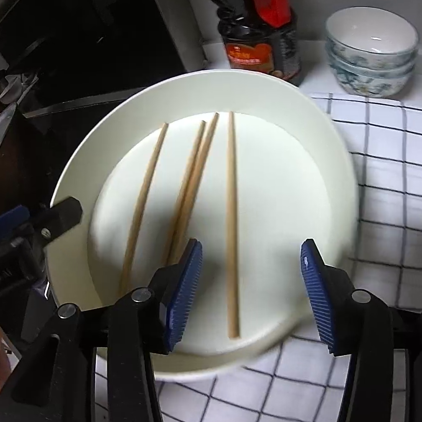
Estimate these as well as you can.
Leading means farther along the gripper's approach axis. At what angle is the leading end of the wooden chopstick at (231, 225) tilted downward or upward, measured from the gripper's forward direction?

46 degrees upward.

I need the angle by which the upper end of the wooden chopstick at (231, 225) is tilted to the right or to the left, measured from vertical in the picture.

0 degrees.

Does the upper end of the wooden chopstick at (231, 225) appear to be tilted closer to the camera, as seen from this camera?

No.

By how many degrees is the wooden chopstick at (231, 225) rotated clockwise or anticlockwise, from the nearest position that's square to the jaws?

3 degrees anticlockwise.

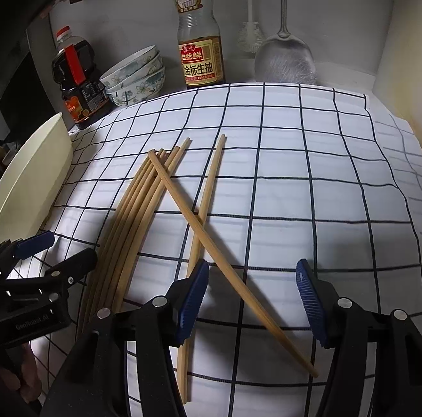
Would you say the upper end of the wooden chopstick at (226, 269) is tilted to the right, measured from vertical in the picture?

No.

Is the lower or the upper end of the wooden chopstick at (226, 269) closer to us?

The lower end.

